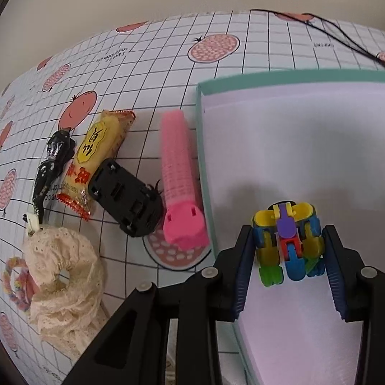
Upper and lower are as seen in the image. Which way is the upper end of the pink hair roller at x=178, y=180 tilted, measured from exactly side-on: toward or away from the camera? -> Away.
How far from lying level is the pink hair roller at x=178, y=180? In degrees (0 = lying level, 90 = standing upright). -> 3°.
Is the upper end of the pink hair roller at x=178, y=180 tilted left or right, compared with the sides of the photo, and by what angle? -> 6° left.
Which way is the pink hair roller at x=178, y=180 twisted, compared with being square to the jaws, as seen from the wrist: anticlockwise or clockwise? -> Anticlockwise.
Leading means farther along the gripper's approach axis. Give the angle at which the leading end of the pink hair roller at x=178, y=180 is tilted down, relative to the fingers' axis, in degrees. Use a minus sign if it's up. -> -49
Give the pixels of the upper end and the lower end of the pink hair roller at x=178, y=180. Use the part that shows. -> x=175, y=109 and x=189, y=249
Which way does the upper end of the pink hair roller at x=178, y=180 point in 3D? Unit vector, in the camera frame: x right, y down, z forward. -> (-0.13, -0.89, 0.44)
